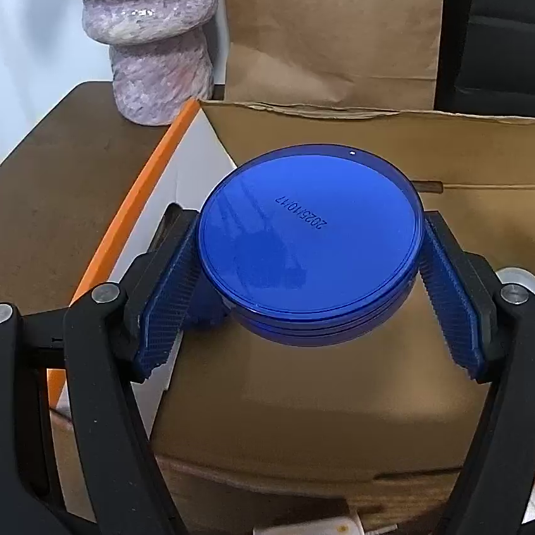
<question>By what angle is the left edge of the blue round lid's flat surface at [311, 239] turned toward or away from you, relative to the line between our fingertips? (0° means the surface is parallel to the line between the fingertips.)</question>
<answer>Away from me by 5 deg</answer>
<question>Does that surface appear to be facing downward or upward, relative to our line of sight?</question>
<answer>Upward</answer>
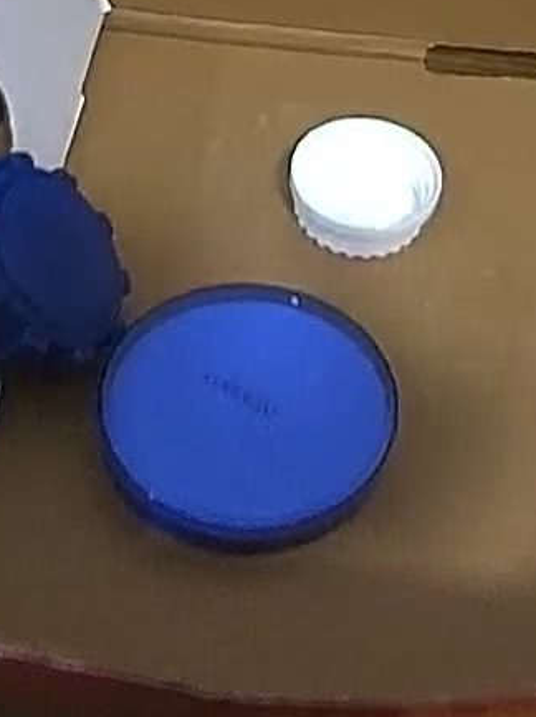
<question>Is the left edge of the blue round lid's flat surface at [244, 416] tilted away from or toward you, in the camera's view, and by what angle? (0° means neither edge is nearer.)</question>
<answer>Toward me by 2 deg</answer>
